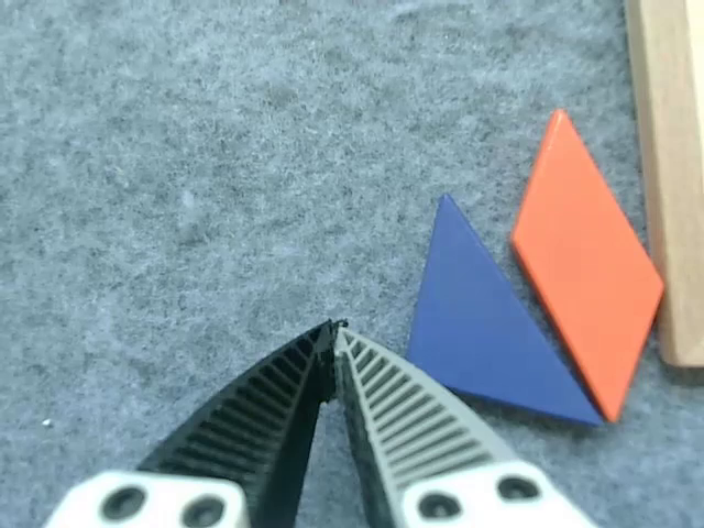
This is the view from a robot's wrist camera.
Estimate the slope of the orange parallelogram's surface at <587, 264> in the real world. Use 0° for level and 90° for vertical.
0 degrees
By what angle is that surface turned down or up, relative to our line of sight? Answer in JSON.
{"direction": "up", "degrees": 3}
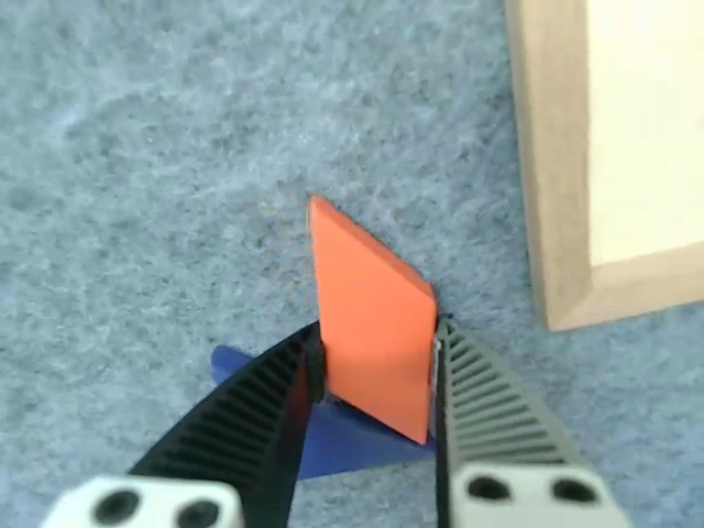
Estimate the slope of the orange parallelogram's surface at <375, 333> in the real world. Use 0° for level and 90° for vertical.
6 degrees
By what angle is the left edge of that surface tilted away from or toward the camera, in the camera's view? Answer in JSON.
{"direction": "away", "degrees": 2}
